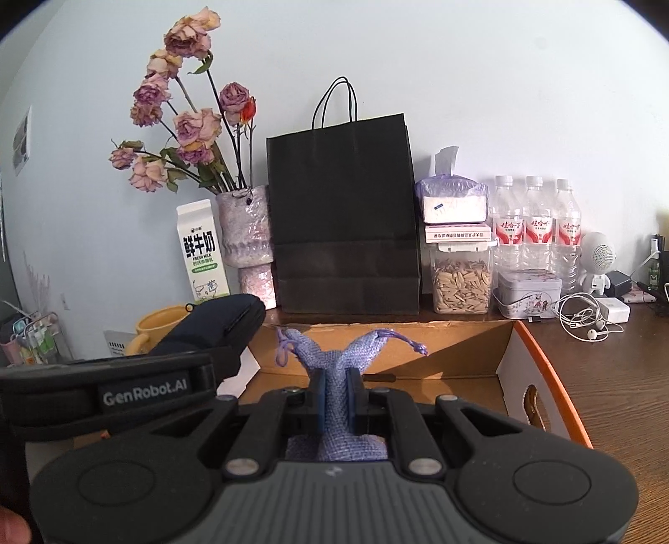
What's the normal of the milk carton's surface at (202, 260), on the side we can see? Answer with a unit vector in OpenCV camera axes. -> (0.34, 0.18, -0.92)
